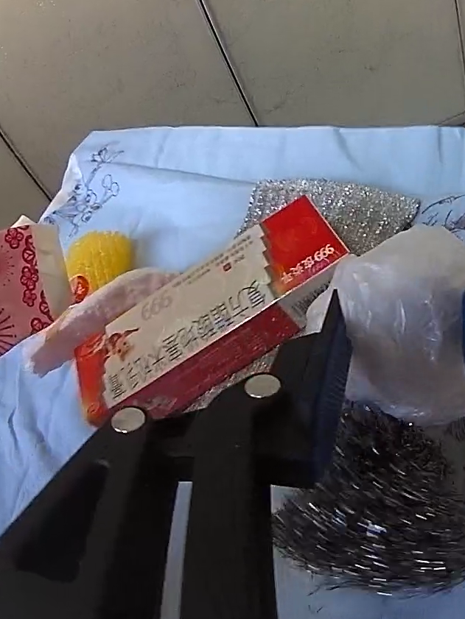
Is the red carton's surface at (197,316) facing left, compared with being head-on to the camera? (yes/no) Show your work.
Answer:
Normal (right, down, forward): (-0.47, -0.42, -0.78)
Result: yes
